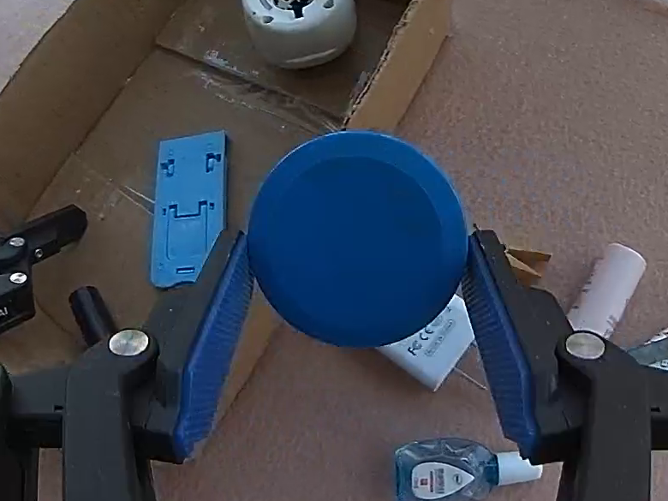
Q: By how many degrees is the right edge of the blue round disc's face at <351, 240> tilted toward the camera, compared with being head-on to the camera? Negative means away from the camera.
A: 4
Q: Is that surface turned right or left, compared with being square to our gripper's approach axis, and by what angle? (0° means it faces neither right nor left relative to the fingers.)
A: left by 4°
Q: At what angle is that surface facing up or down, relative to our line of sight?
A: down by 10°
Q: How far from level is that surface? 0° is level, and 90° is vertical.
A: 28°
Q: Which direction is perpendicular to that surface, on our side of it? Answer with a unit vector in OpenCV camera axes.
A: (-0.10, 0.19, -0.98)
